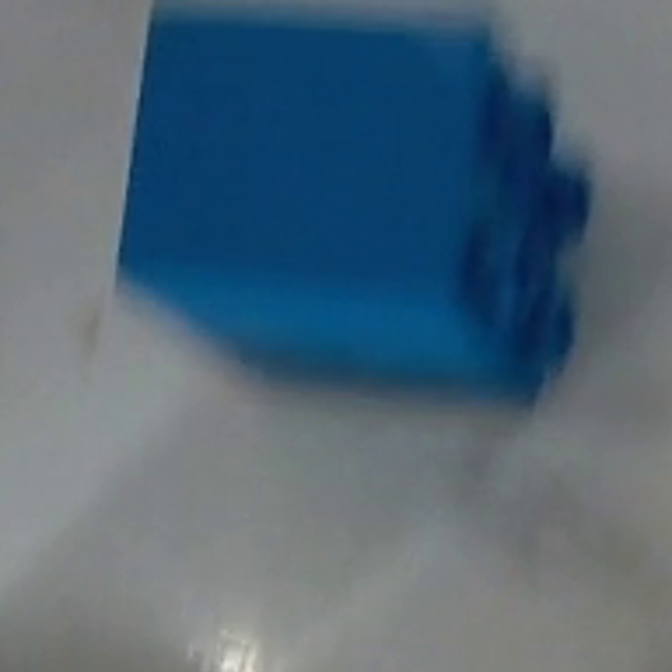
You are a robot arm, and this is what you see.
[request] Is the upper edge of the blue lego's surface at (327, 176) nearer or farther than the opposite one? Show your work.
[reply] Normal (right, down, forward): [-0.40, -0.33, -0.85]
Result: farther
